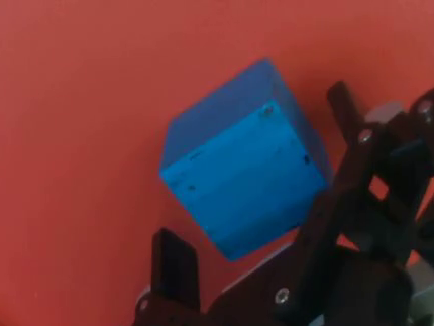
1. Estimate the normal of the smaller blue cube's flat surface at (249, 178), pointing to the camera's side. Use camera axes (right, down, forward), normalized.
[-0.04, 0.43, -0.90]
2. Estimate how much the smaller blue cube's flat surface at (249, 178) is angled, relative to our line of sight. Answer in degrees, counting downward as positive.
27
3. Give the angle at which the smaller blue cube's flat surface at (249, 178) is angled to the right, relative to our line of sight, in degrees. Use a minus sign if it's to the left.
0
